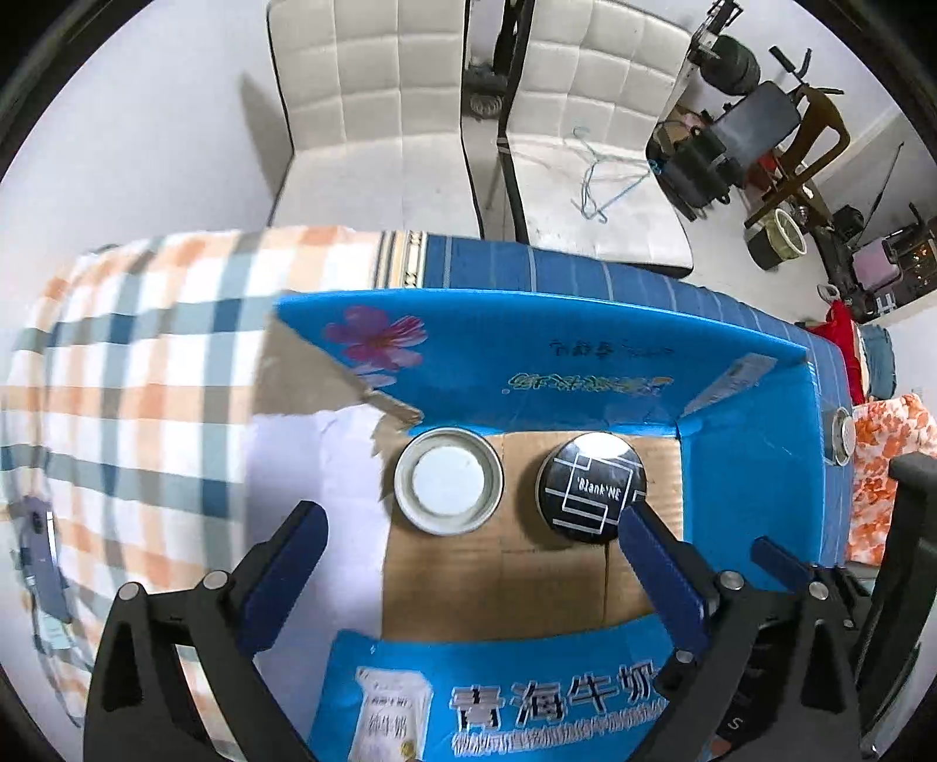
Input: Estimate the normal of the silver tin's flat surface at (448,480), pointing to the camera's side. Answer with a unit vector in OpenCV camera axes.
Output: x=0.10, y=-0.20, z=-0.97
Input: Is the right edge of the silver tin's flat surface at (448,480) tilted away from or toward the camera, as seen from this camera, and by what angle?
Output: 3 degrees away
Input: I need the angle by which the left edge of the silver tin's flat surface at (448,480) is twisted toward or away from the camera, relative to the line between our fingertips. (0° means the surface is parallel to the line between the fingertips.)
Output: 6 degrees toward
